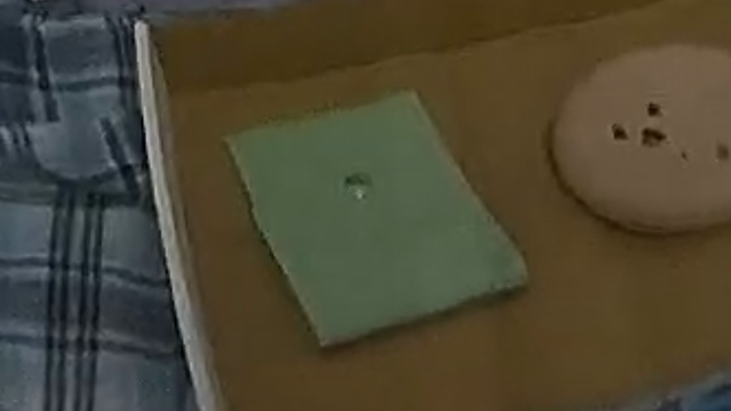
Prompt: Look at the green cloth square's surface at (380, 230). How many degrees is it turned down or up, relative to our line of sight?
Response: up by 35°

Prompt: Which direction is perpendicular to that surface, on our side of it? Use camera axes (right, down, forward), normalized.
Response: [-0.01, -0.60, -0.80]

